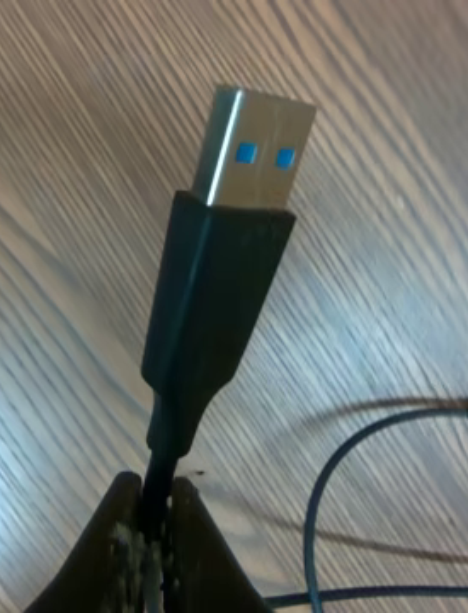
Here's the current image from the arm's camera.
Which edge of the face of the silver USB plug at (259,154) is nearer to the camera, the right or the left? left
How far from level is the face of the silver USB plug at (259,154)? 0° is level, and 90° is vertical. 37°
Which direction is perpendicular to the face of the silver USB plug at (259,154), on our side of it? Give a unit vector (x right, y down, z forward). x=0.55, y=0.39, z=-0.74
